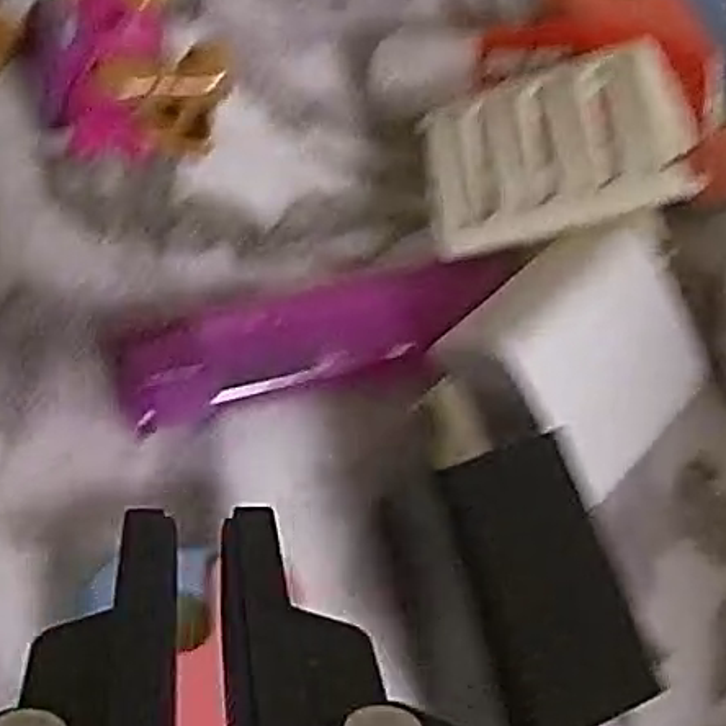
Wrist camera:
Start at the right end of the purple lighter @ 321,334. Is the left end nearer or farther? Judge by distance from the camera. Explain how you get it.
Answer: Ends: left 118,395; right 523,270
Axis, right to left (right, down, forward): (-0.89, 0.29, -0.35)
Result: Nearer.
